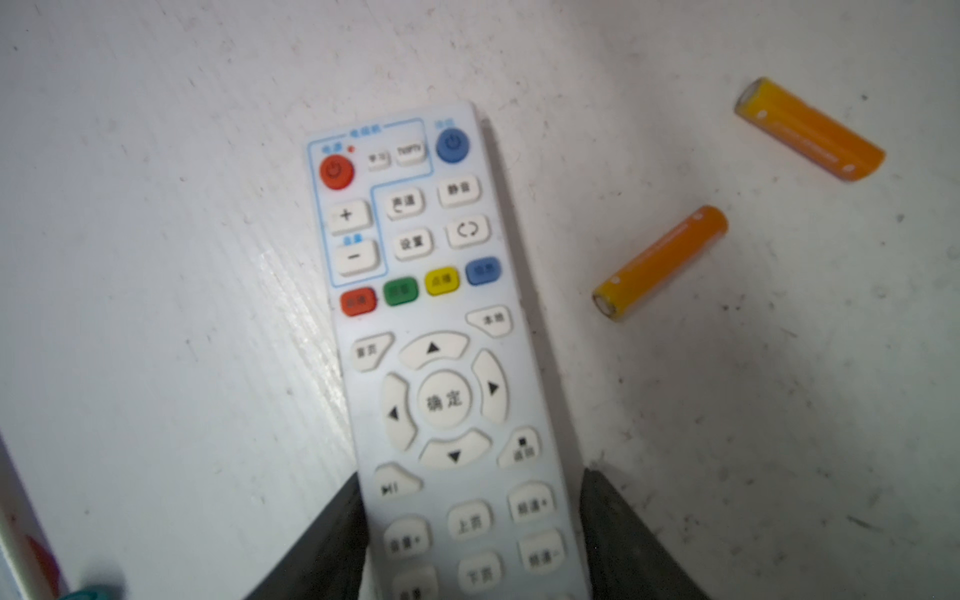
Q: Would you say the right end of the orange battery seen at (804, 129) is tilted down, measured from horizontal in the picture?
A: yes
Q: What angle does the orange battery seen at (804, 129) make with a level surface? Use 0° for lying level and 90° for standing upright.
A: 1 degree
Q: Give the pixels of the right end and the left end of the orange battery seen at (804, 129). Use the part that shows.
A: (871, 173) and (746, 89)
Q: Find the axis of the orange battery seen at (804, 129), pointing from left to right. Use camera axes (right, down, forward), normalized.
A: (0.85, 0.52, 0.02)
